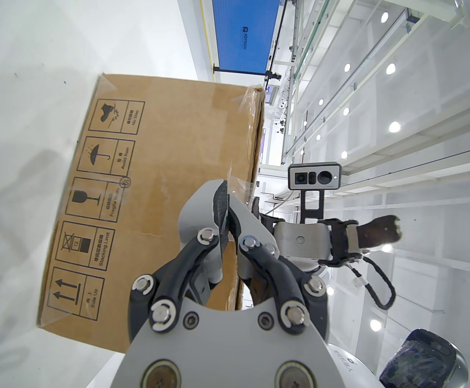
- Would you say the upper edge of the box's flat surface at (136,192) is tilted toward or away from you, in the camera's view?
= away from me
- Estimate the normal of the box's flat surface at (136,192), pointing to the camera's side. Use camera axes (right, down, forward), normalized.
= x=-0.02, y=-0.18, z=-0.98
